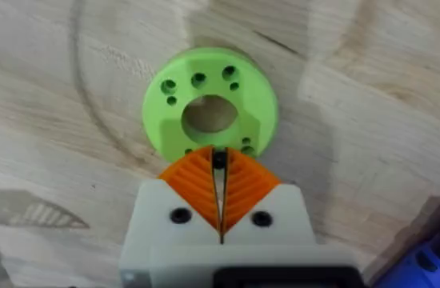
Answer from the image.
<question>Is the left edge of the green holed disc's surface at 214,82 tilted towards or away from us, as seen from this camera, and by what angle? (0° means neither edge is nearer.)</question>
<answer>0 degrees.</answer>
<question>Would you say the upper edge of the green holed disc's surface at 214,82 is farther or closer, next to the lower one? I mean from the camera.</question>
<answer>Closer.</answer>
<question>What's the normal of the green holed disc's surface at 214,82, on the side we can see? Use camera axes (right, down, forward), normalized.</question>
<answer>x=0.01, y=0.51, z=-0.86</answer>
